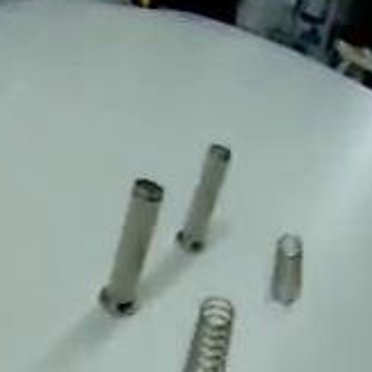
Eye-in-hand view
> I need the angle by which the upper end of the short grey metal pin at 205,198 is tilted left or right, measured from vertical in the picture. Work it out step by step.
Ends: upper 221,146; lower 187,251
Result: 18 degrees right.
